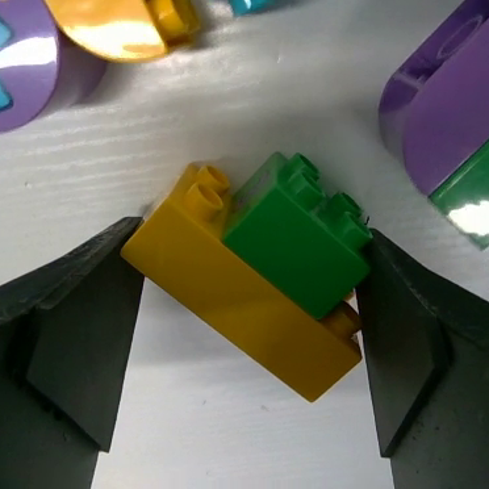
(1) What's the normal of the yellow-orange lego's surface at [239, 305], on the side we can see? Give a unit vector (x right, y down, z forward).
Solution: (-0.12, 0.42, -0.90)
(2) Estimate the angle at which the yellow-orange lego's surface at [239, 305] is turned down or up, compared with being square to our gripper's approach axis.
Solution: 33° up.
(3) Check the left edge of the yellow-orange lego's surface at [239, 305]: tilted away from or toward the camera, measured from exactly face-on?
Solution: Away from the camera.
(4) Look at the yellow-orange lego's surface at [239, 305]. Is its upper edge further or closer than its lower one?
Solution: Closer.
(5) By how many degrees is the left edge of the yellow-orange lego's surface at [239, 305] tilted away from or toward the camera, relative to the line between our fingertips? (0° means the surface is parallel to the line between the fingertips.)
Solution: 4° away from the camera.
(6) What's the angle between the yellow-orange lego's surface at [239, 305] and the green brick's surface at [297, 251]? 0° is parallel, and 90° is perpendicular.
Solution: 4°.
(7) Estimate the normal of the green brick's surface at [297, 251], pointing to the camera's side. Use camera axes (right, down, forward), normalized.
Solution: (-0.05, 0.41, -0.91)
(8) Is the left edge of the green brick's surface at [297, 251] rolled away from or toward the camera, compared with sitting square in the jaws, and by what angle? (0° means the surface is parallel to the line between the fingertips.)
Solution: 0°.
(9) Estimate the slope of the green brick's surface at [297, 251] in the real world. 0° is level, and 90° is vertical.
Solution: 1°.
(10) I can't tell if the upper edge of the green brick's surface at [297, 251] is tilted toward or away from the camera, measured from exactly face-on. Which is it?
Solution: Toward the camera.
